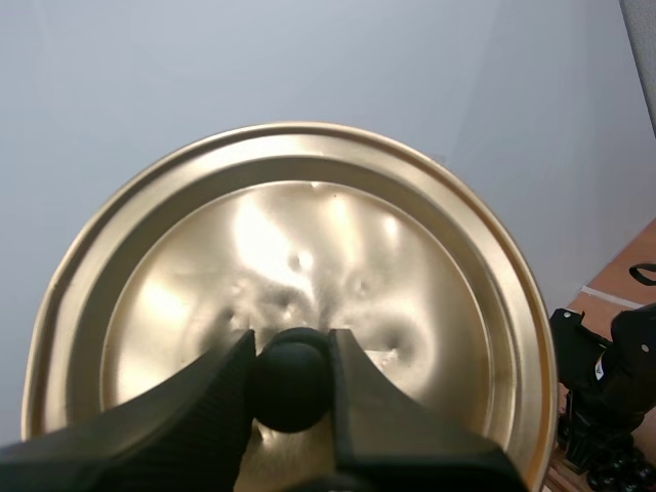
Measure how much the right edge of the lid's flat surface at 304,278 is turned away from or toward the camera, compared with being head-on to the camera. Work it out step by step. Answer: Normal (right, down, forward): (0.00, -0.12, -0.99)
Result: toward by 3°
